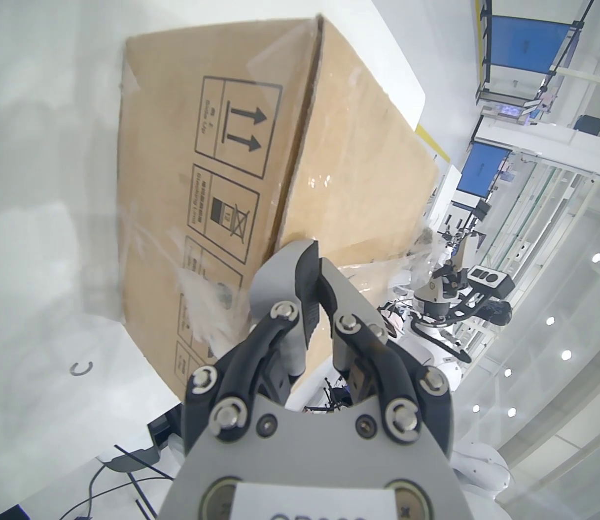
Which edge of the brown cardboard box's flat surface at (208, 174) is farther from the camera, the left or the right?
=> left
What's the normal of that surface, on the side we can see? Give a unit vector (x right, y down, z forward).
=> [-0.57, 0.17, -0.80]
